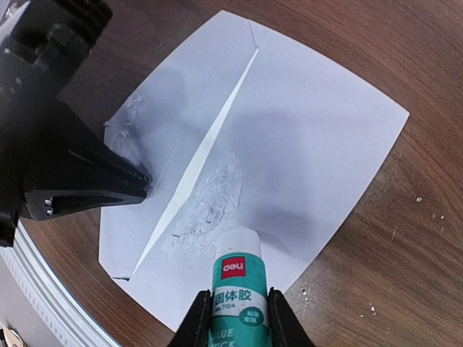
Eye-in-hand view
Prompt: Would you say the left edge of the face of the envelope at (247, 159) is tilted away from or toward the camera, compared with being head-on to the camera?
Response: Away from the camera

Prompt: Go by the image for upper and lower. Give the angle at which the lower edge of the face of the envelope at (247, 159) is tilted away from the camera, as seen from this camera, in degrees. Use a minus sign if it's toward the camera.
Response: 1

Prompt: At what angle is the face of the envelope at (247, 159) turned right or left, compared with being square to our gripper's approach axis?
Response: Left by 16 degrees

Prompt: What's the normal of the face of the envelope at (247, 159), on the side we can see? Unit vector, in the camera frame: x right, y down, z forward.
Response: x=-0.28, y=0.07, z=-0.96

